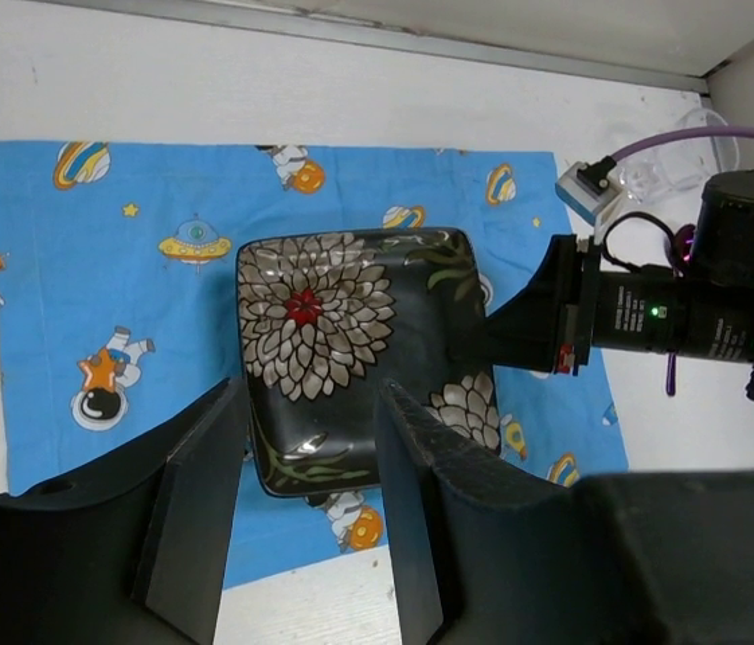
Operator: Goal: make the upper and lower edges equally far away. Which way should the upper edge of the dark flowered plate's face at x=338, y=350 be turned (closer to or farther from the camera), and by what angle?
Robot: Turn it 6° closer to the camera.
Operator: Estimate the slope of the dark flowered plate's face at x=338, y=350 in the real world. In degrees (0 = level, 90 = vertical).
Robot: 11°.
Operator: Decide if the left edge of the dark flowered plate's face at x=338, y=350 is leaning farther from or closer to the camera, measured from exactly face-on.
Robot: Closer.
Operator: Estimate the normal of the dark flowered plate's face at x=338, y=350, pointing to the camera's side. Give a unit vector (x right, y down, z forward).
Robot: [0.25, -0.16, -0.95]
